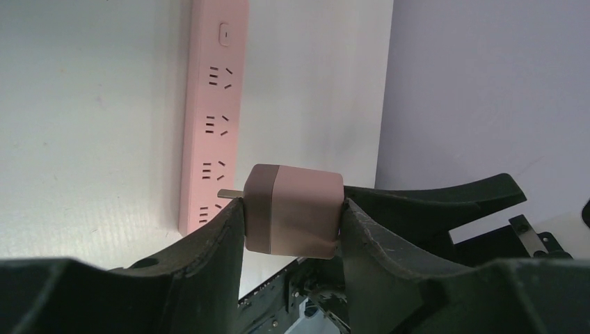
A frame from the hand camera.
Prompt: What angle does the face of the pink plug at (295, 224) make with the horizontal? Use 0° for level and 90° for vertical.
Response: 55 degrees

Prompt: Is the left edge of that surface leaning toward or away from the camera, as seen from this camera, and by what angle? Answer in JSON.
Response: {"direction": "away", "degrees": 2}

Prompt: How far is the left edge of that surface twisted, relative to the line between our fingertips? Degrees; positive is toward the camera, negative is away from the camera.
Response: -2

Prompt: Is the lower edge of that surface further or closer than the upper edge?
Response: Further

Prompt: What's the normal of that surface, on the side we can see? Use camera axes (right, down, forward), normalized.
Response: (-0.03, 0.31, -0.95)

